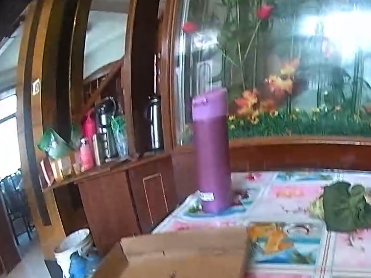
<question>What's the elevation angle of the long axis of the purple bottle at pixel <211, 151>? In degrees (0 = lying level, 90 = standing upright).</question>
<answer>89°.</answer>
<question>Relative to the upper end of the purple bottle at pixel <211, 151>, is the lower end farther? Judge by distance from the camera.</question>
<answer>Yes.</answer>
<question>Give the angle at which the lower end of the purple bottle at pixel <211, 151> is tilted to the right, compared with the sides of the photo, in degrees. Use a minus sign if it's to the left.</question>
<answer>3</answer>
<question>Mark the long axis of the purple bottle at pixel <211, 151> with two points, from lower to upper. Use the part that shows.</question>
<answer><216, 213> and <210, 88></answer>
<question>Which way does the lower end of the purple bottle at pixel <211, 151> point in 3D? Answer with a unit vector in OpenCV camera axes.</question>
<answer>x=0.12, y=0.99, z=0.11</answer>
